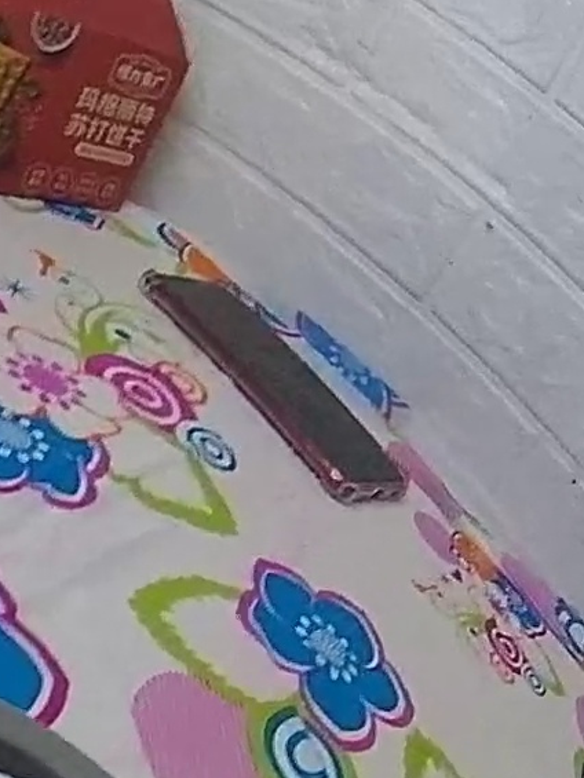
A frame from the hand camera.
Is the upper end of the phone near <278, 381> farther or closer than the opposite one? Farther.
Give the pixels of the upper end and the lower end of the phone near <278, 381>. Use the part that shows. <156, 262> and <390, 508>
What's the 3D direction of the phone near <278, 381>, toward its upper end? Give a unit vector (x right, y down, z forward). (-0.65, -0.65, 0.38)
